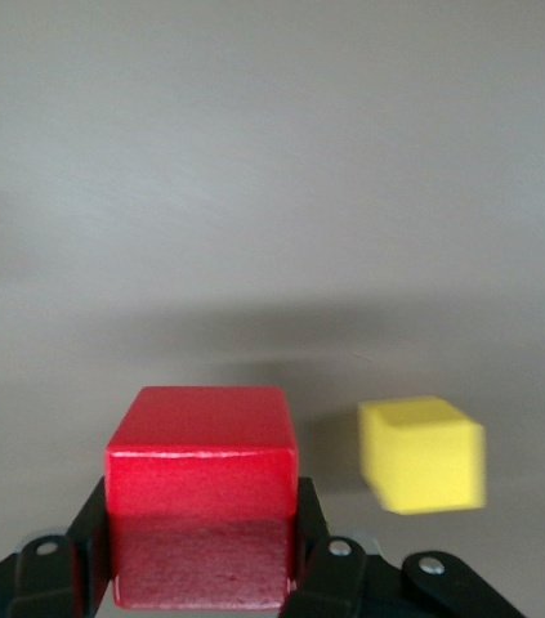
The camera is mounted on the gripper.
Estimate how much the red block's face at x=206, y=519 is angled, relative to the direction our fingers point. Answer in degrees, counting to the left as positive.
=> 0
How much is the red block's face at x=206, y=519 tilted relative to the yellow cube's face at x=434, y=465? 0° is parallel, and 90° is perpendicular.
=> 14°
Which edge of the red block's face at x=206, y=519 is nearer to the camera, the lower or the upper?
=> upper
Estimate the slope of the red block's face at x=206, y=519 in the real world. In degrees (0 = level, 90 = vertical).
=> 1°
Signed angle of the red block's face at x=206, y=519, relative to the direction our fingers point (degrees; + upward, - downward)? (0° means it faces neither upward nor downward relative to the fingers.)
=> -4
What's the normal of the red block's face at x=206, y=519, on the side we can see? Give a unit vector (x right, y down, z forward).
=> (0.08, 0.15, -0.99)
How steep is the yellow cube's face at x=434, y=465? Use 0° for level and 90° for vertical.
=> 14°
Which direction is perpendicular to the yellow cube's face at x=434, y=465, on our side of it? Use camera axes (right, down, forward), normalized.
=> (-0.05, -0.06, -1.00)
